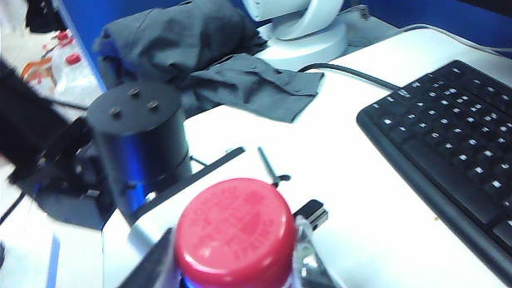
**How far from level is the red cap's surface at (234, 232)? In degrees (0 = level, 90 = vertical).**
9 degrees

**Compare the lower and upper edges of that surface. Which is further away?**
upper

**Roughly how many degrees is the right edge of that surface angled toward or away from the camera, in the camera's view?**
8 degrees toward

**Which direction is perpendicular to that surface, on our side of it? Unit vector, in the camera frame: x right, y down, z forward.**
x=-0.07, y=-0.75, z=-0.66

